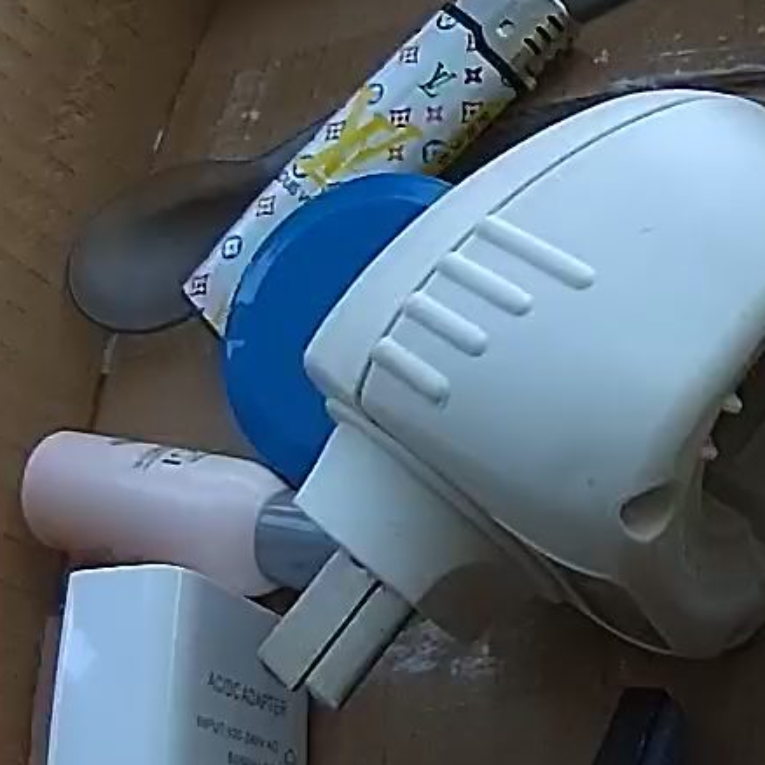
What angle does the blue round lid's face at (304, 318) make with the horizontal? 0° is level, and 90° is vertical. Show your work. Normal (right, down, forward): [-0.44, -0.28, -0.85]
Up: [-0.48, -0.45, -0.75]
Result: 12 degrees.
